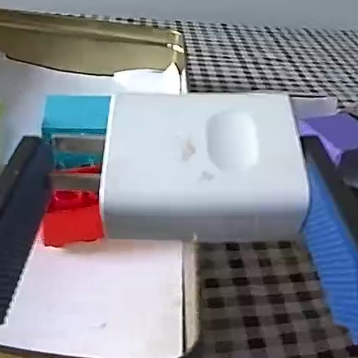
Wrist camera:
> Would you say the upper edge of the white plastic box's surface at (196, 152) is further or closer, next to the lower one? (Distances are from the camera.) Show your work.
Normal (right, down, forward): x=0.03, y=-0.48, z=-0.88
Result: Further.
